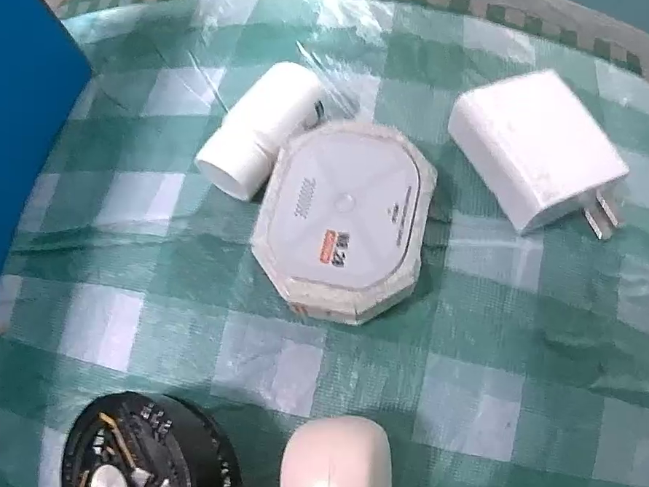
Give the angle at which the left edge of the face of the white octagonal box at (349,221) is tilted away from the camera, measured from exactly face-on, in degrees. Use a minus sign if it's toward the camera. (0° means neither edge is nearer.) 2
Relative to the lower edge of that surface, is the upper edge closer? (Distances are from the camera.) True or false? false
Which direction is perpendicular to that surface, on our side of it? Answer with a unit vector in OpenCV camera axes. [-0.08, -0.36, -0.93]
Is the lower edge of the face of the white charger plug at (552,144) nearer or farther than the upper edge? nearer
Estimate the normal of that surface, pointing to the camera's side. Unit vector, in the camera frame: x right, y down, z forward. [-0.10, -0.35, -0.93]
